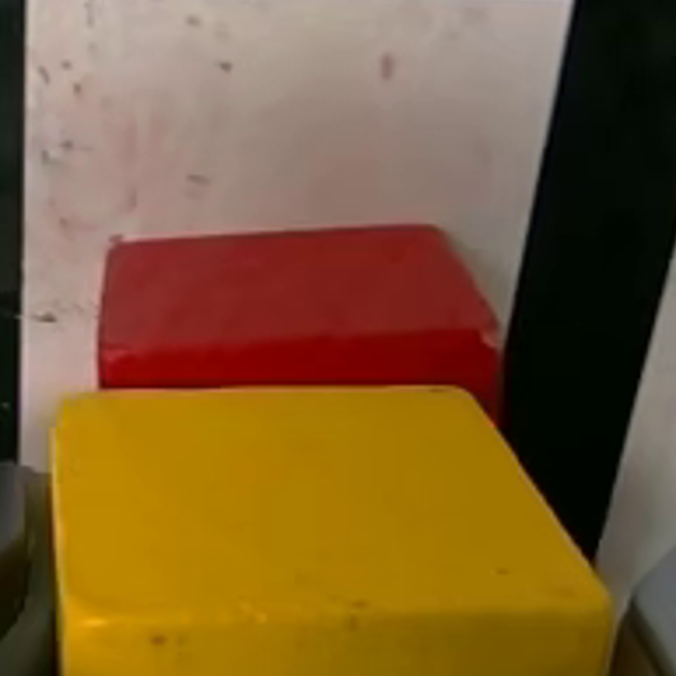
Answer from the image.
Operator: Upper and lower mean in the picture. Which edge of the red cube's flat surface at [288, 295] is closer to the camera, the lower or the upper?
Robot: lower
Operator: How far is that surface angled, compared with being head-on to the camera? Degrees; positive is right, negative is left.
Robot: 2
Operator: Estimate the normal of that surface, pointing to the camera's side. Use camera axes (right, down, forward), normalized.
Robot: [0.03, -0.94, -0.35]
